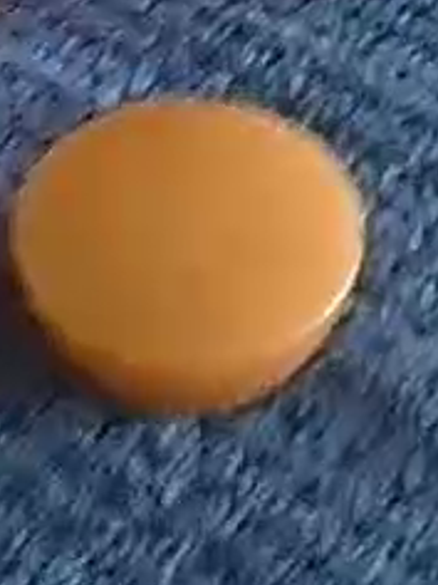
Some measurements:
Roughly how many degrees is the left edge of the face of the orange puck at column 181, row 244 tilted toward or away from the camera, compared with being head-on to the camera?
0°
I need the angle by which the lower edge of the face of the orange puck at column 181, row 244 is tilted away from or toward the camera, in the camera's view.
toward the camera by 34°
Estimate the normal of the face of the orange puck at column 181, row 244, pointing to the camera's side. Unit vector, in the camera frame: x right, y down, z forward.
(0.02, -0.54, -0.84)
